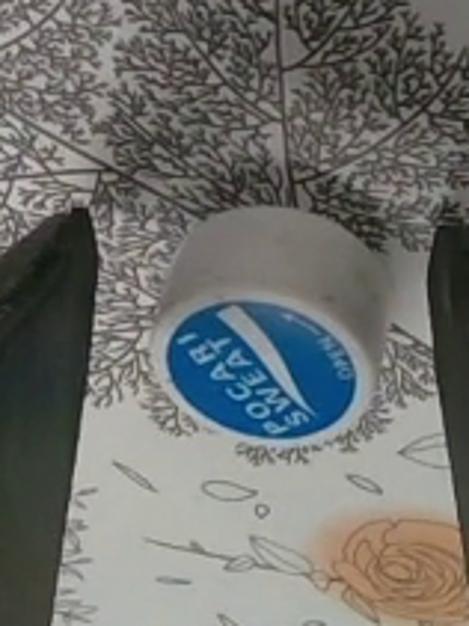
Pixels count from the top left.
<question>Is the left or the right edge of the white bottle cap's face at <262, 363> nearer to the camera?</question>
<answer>The right edge.</answer>
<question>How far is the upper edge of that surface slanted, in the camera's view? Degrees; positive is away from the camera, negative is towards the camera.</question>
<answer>-45</answer>
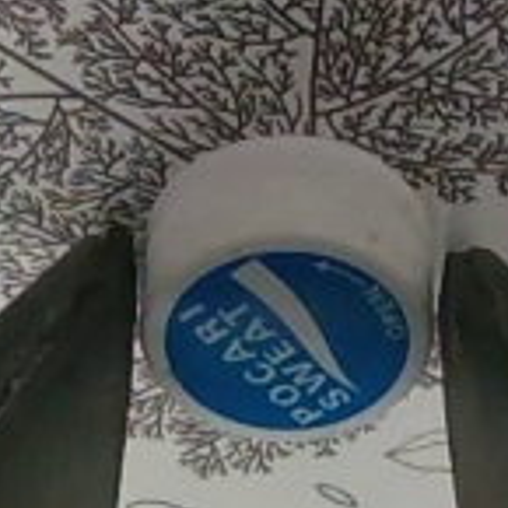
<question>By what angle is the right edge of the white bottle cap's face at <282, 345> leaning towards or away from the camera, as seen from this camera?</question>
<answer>2 deg towards the camera.</answer>
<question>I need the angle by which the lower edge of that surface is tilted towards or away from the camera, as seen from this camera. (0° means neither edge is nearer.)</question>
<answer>43 deg away from the camera.</answer>
